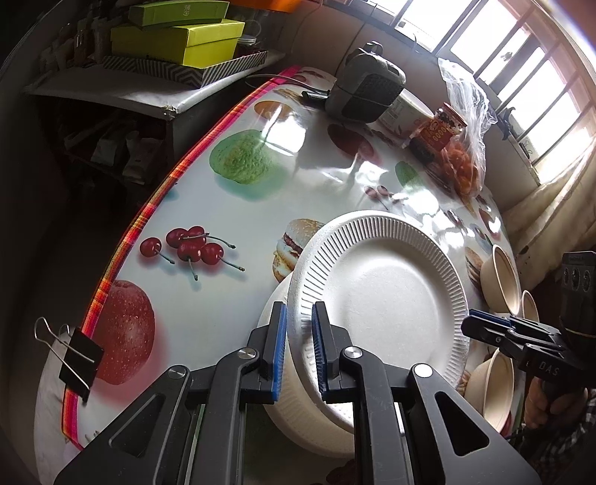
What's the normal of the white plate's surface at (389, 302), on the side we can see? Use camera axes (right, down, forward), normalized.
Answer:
x=0.30, y=-0.40, z=-0.87
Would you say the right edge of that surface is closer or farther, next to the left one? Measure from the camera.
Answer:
farther
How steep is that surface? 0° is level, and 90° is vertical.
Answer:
4°
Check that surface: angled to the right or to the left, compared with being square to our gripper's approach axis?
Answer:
to the right
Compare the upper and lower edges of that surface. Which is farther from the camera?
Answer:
the upper edge
